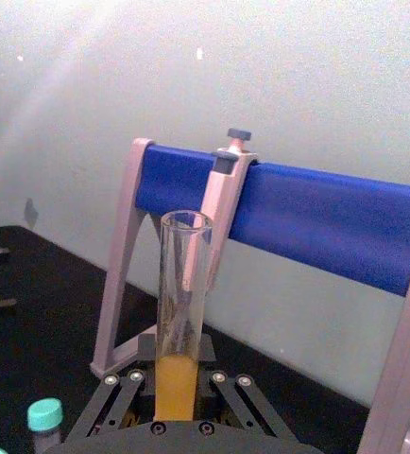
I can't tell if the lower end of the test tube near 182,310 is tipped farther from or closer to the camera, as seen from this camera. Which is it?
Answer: Farther
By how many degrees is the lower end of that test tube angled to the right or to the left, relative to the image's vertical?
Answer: 6° left
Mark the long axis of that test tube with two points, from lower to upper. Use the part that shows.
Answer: 170,421 and 193,210
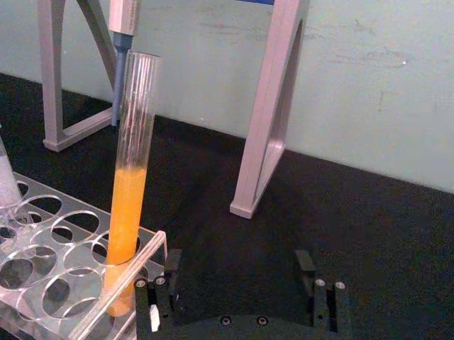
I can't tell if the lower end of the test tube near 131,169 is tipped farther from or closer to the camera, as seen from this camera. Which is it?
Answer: Farther
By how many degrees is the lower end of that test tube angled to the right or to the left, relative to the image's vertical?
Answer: 6° left
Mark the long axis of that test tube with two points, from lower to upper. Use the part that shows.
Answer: 119,288 and 144,53
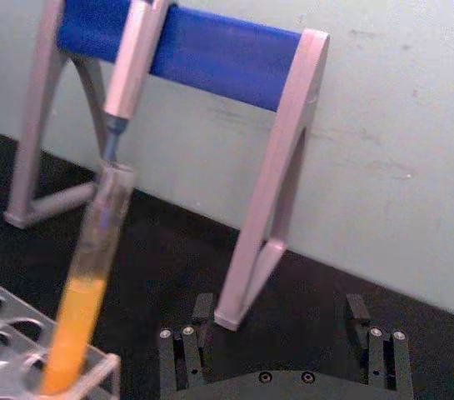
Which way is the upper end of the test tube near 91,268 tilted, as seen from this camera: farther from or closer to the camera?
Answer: Closer
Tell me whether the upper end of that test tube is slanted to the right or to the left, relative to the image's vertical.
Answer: Right
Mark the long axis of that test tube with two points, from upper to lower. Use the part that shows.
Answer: 120,164 and 56,394
